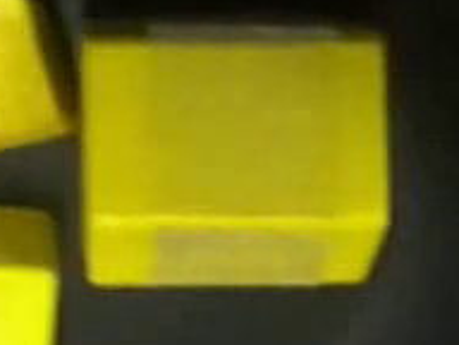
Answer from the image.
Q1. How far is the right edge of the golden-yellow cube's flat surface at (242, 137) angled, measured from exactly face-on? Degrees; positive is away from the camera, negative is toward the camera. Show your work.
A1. Normal (right, down, forward): x=0.07, y=-0.14, z=-0.99
Result: 5

